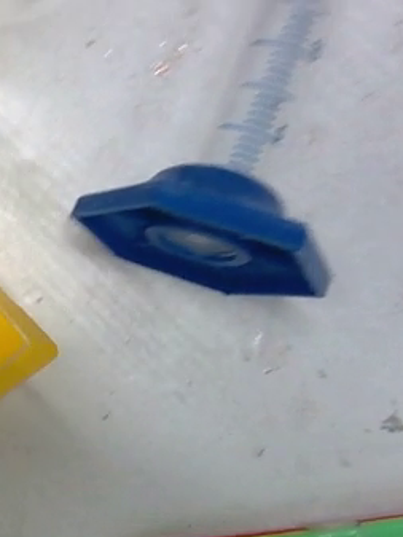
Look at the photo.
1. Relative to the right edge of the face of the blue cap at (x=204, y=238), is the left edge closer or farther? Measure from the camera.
Farther
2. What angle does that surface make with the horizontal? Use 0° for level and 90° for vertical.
72 deg
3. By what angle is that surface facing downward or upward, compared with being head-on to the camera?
Downward by 59 deg
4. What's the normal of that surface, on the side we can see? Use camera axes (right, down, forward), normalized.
(-0.27, 0.85, -0.46)
